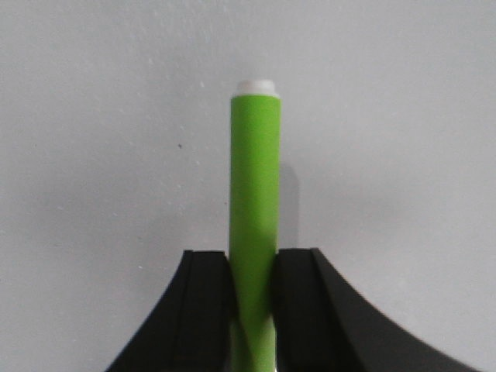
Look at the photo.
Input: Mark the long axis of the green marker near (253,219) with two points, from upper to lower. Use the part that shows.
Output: (252,80) and (253,371)
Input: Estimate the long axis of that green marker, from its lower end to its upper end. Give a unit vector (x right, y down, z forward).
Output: x=0.00, y=-0.99, z=-0.11
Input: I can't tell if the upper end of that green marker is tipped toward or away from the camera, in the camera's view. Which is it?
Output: toward
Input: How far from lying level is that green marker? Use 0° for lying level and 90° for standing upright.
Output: 3 deg
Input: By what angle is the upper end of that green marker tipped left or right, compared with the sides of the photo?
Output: 0 deg
